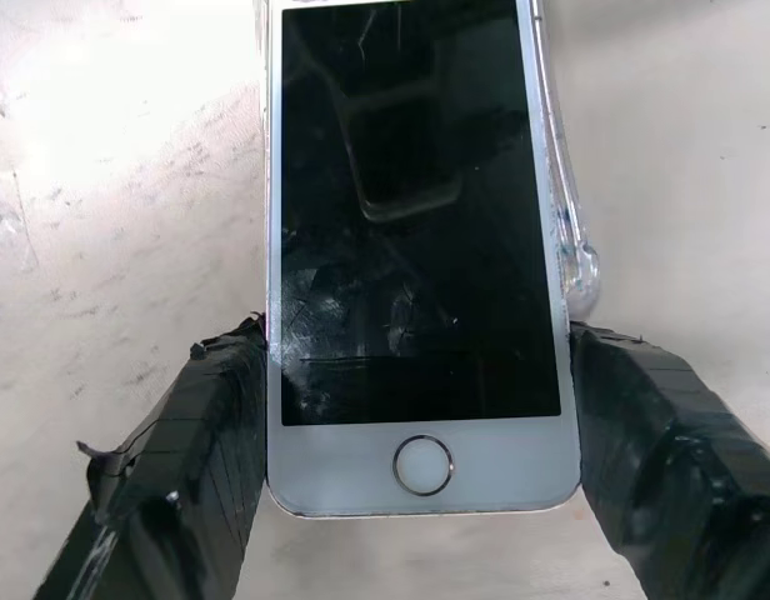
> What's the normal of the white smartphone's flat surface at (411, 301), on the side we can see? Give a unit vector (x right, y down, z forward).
[-0.03, -0.17, -0.98]
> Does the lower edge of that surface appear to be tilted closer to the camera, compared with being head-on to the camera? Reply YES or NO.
YES
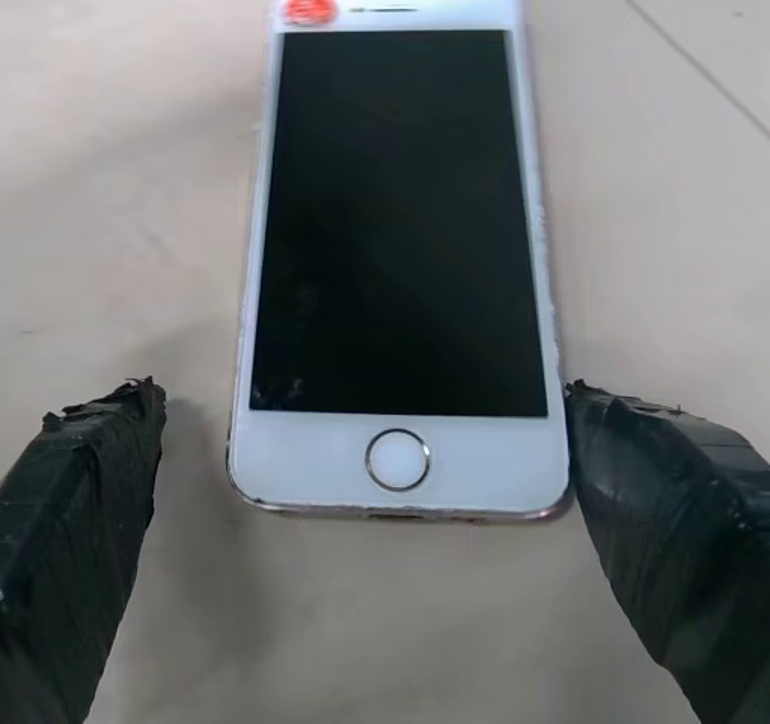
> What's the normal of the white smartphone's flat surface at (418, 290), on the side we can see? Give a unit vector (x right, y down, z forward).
[0.07, -0.35, -0.93]
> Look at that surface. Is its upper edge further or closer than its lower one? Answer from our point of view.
Further.
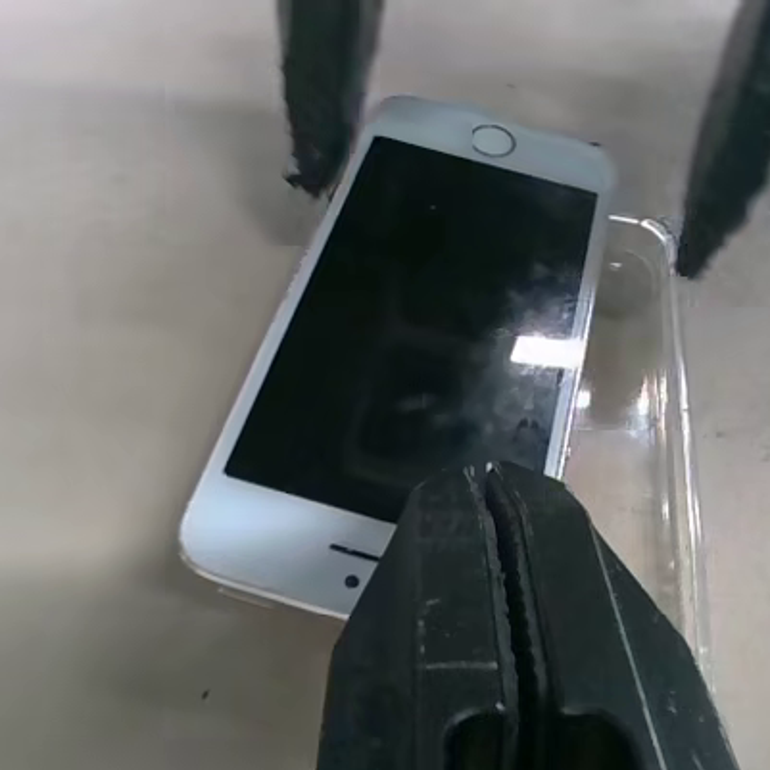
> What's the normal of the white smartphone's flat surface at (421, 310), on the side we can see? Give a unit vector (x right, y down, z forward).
[0.10, -0.57, -0.81]
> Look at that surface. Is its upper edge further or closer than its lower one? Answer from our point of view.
Further.
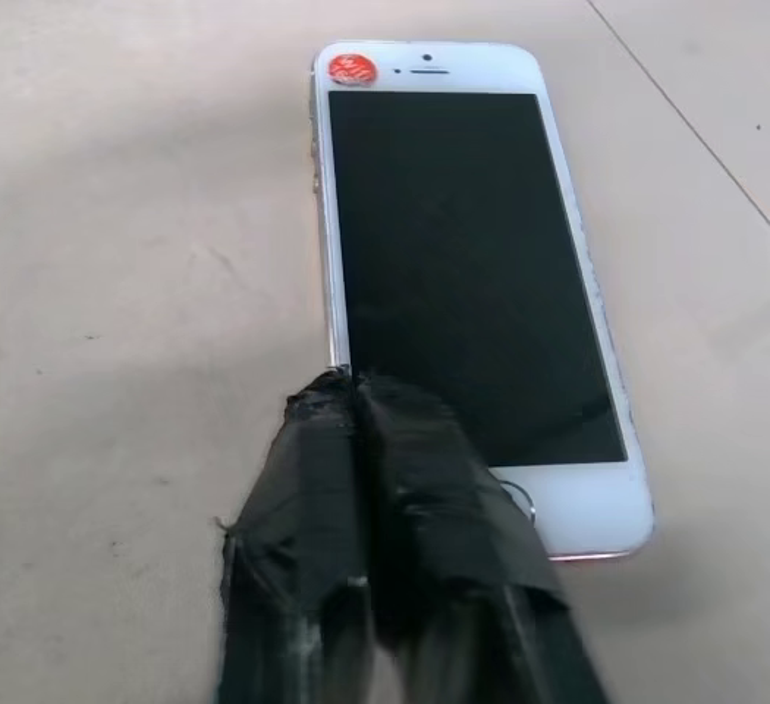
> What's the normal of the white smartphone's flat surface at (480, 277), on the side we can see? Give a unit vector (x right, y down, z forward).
[0.20, -0.39, -0.90]
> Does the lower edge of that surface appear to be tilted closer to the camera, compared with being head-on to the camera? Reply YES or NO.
YES
